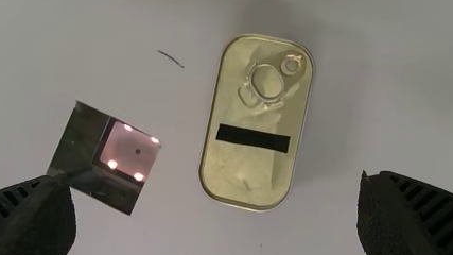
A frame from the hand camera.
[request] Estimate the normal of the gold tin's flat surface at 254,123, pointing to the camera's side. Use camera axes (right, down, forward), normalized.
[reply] (-0.11, -0.03, -0.99)
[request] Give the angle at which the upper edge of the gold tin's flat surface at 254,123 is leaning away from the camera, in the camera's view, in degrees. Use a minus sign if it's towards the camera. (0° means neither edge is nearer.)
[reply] 2
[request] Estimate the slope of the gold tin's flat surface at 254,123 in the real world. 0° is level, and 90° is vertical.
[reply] 1°
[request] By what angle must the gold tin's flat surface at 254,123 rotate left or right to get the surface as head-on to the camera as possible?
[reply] turn it 3° right
